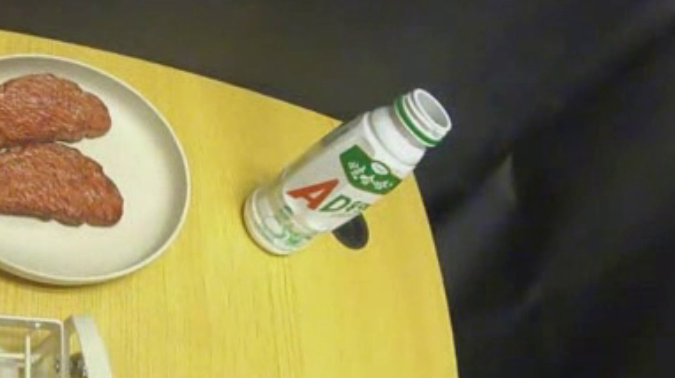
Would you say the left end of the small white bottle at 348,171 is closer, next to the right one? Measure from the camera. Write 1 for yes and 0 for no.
0
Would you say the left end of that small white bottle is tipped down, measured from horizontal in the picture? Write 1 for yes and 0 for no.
1
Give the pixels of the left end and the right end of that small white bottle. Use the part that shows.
253,240 and 439,102
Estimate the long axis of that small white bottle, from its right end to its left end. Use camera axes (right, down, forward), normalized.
x=-0.67, y=0.54, z=0.50
